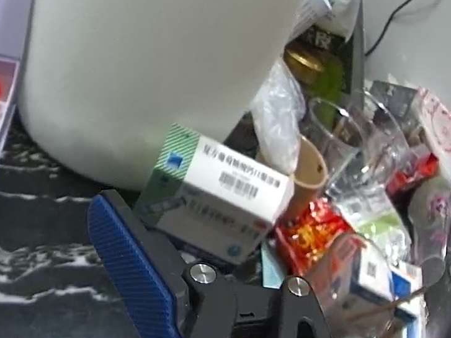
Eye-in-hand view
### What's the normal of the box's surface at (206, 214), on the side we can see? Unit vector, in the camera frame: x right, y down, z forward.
[-0.09, 0.60, -0.79]

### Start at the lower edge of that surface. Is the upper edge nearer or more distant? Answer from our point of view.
Nearer.

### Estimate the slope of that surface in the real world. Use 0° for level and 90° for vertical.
90 degrees.

